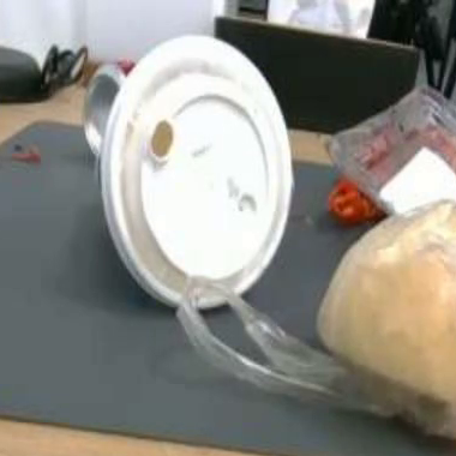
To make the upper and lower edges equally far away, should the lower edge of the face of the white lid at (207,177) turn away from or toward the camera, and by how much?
Turn it 5° away from the camera.
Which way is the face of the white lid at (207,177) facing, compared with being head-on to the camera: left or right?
Right.
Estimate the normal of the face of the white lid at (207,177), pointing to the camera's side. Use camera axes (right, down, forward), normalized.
[0.38, -0.03, -0.92]
